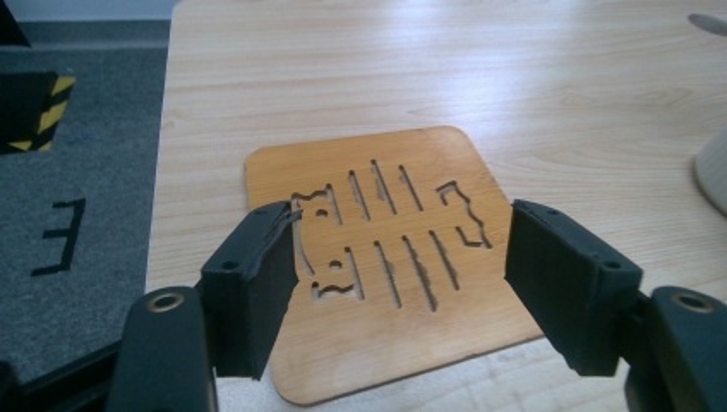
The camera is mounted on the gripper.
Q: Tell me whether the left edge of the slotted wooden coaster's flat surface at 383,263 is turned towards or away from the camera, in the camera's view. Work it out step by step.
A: Normal (right, down, forward): [0.09, -0.59, -0.80]
Result: towards the camera
